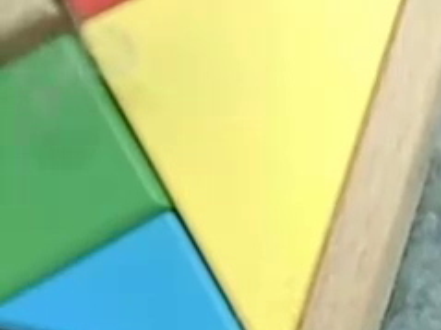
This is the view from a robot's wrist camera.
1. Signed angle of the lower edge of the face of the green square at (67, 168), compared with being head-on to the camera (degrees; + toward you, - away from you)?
26
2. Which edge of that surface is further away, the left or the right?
left
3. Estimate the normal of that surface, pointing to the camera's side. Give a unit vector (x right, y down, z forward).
[-0.35, -0.41, -0.84]
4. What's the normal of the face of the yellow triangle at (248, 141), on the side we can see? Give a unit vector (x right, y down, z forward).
[-0.33, -0.42, -0.85]
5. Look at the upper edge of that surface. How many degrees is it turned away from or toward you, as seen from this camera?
away by 28 deg
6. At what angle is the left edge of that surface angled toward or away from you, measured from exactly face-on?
away by 20 deg
